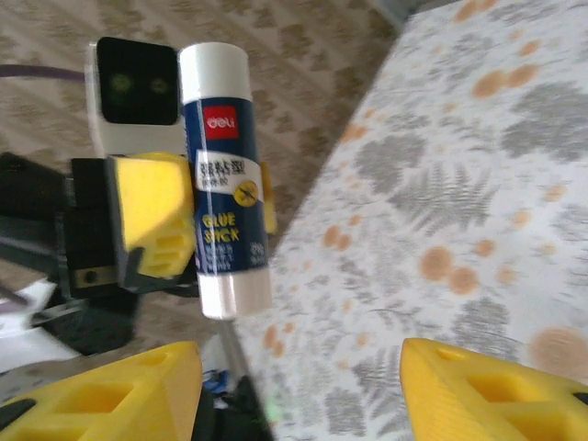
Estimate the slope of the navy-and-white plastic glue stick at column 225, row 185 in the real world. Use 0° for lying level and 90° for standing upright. 27 deg.
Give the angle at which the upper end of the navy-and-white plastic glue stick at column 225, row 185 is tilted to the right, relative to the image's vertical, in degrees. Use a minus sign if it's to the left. -3
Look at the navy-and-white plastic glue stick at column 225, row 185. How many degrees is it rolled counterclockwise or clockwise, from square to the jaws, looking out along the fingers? CCW by 2 deg.
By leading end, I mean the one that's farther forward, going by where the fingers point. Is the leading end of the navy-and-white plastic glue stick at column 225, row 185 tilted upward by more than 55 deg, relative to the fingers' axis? Yes.
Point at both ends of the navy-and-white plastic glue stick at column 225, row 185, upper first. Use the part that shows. column 217, row 42 and column 233, row 319
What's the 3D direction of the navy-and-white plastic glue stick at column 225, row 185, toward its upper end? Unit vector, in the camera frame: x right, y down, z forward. [-0.06, -1.00, -0.01]
